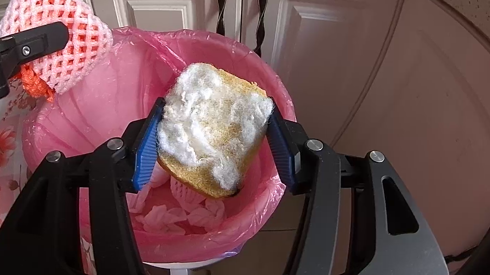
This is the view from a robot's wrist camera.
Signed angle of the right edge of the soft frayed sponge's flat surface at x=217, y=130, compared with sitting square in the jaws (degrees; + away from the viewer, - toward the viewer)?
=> 2
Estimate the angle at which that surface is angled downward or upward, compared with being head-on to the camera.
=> 16 degrees up
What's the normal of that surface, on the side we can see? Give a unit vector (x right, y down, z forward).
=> x=0.16, y=-0.25, z=-0.95
